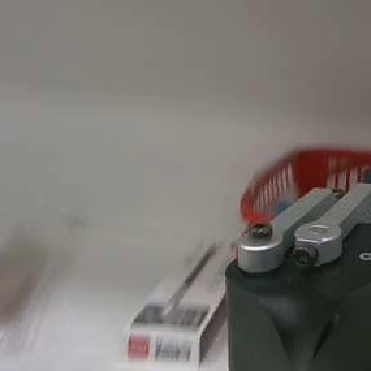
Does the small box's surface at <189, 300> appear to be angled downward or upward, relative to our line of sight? upward
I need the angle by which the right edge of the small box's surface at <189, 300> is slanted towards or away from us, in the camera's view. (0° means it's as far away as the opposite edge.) 5 degrees towards us
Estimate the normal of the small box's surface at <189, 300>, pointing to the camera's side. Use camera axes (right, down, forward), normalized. (-0.02, -0.94, -0.35)
